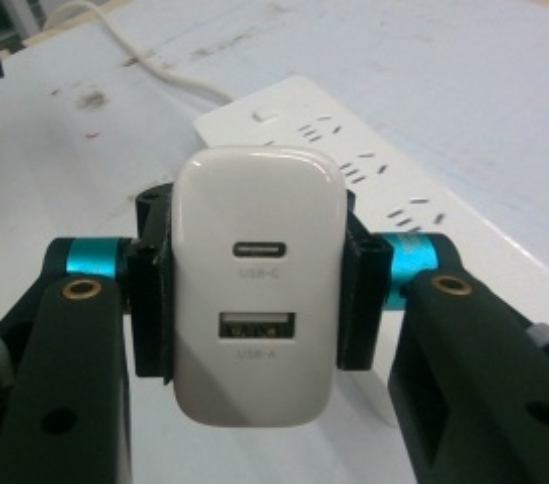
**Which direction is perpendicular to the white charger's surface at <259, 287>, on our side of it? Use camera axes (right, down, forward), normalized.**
[0.13, 0.12, -0.98]

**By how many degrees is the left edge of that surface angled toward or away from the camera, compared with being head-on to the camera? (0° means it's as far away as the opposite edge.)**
Toward the camera by 5 deg.

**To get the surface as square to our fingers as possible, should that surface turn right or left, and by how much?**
Turn it right by 2 deg.

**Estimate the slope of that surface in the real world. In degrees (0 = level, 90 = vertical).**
48 deg.

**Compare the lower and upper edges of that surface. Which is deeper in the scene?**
The lower edge.

